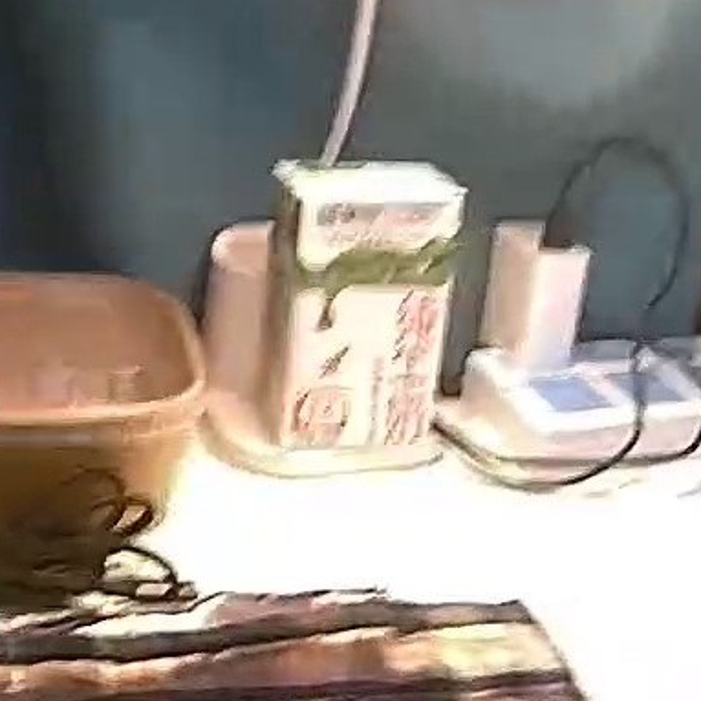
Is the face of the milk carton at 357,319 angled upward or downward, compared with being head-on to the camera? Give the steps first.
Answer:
Normal (right, down, forward): [0.30, 0.40, -0.87]
Result: down
